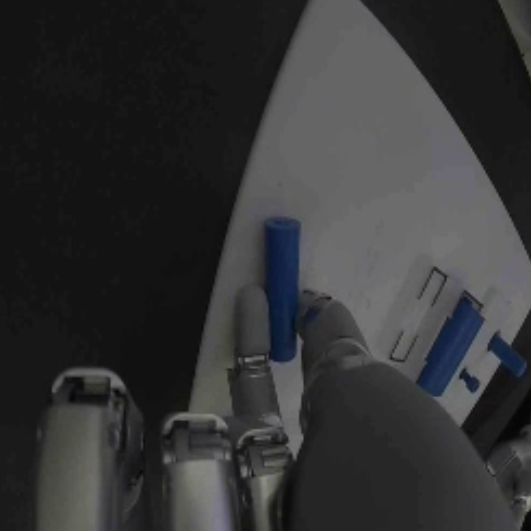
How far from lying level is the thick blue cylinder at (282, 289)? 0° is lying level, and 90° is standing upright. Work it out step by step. Ends: lower (282, 361); upper (282, 217)
Axis, upper to lower (right, down, forward): (0.03, 0.90, 0.43)
Up: (0.33, 0.36, -0.87)
Result: 2°.
